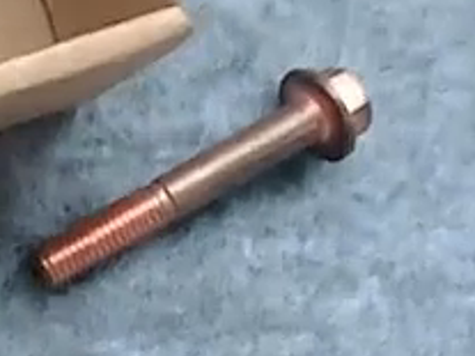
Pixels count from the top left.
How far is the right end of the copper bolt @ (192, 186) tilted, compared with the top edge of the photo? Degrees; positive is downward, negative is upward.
-30
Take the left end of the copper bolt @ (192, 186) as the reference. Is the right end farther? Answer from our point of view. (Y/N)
Y
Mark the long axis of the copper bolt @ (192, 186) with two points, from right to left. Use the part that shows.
(364, 87) and (38, 275)
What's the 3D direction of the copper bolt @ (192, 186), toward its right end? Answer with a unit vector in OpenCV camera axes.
(0.79, -0.48, 0.39)
